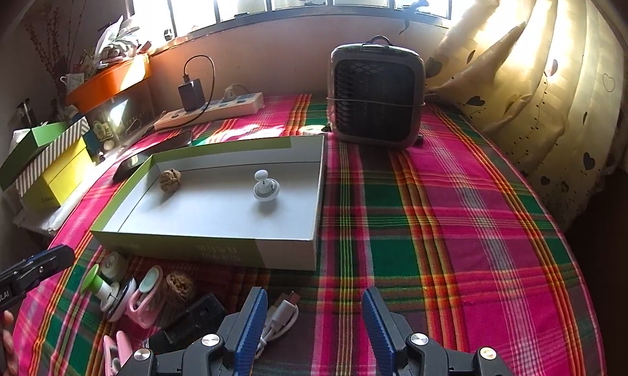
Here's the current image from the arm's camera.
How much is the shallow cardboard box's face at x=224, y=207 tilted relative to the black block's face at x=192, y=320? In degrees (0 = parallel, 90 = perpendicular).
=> 6 degrees
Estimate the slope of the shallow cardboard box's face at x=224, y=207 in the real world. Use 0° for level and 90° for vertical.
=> 2 degrees
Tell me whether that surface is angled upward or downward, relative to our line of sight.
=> Up
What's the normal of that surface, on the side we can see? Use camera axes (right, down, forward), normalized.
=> (-0.06, -0.77, -0.63)
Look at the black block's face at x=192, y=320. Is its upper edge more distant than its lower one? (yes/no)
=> Yes
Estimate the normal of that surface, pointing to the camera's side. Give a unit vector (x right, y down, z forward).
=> (0.02, -0.81, -0.58)
